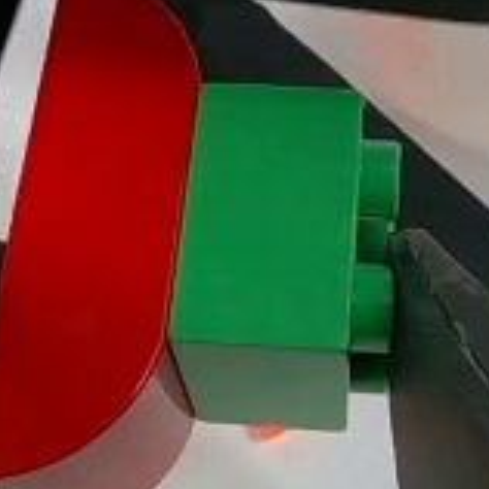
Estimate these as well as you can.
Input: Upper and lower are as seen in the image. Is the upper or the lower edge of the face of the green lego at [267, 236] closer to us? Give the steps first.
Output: Normal (right, down, forward): [-0.09, -0.42, -0.90]
Result: Lower
